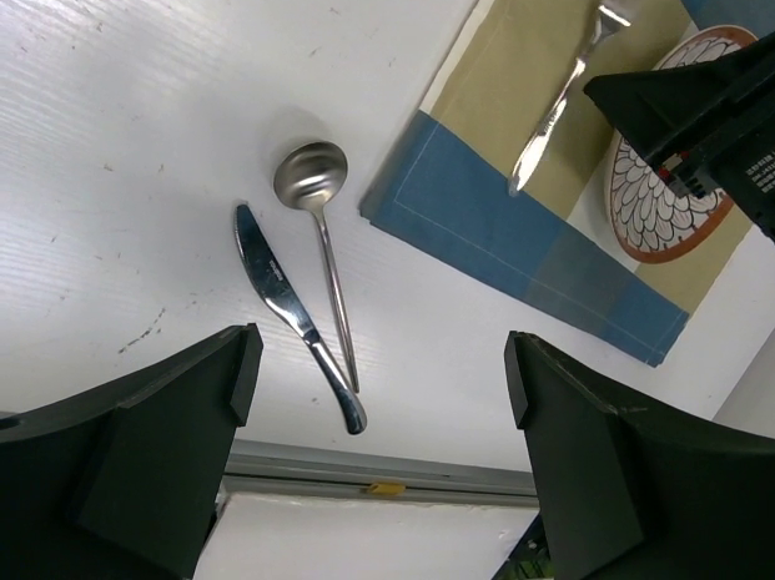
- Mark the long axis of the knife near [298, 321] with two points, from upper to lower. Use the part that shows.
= [225, 212] and [369, 427]
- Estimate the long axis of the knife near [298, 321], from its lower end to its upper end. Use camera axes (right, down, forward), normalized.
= x=-0.36, y=-0.73, z=-0.58
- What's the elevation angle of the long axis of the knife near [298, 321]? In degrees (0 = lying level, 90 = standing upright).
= 1 deg
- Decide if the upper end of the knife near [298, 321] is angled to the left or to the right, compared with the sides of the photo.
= left
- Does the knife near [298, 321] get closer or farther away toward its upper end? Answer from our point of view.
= closer
